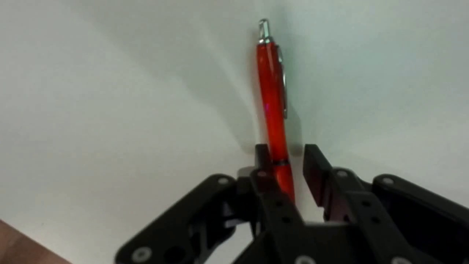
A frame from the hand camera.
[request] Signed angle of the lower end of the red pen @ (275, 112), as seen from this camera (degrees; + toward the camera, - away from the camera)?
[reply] -6
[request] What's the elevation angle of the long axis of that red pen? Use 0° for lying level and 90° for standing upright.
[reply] 1°
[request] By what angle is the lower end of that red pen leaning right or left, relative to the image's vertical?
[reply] Right by 7°
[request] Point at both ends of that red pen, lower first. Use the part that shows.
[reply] (285, 202) and (264, 18)
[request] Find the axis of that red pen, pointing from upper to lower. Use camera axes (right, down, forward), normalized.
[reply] [0.14, 0.98, 0.14]
